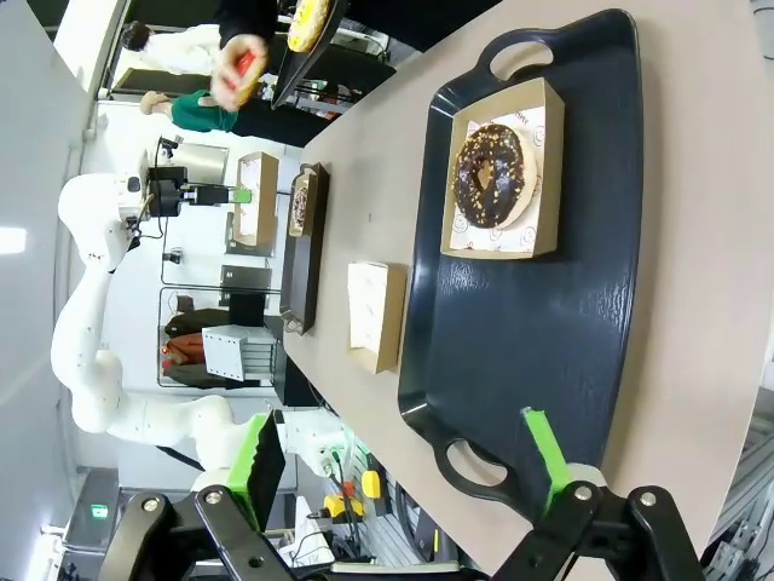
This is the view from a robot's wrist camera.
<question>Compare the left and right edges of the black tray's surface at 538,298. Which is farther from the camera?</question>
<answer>left</answer>
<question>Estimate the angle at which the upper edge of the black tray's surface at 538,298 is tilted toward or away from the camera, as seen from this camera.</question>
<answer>away by 5 degrees</answer>
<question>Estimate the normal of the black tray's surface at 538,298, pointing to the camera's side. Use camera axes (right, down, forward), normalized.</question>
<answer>[-0.89, -0.07, -0.44]</answer>
